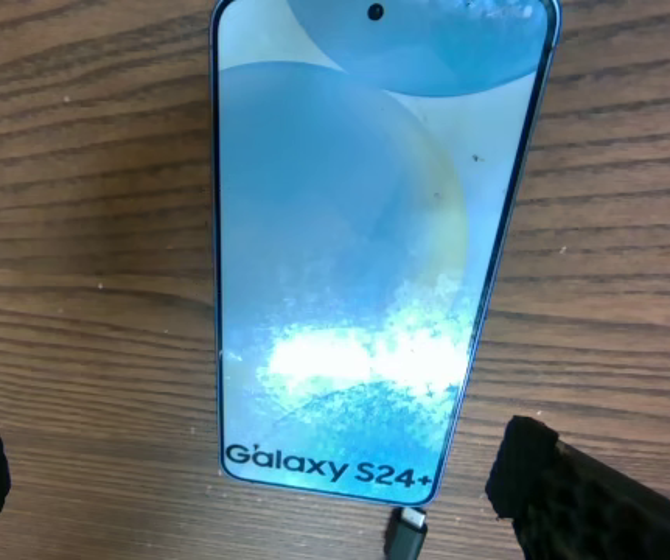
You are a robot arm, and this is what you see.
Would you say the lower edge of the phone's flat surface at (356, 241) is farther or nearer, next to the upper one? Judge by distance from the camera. Farther
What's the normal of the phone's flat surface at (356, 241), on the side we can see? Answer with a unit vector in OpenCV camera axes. [-0.01, 0.45, -0.89]
